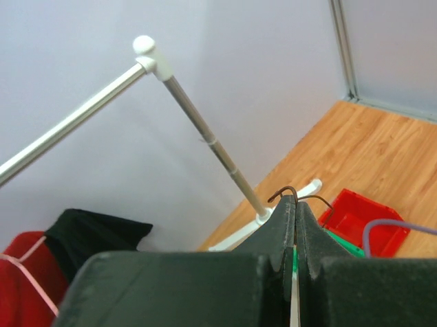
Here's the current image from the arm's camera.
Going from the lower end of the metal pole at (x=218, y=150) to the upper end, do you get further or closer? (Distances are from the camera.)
Closer.

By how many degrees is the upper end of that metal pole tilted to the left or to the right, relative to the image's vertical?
36° to the left.

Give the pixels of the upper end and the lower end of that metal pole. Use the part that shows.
(x=167, y=79) and (x=265, y=215)

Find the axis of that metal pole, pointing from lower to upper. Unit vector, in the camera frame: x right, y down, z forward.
[-0.42, -0.58, -0.70]

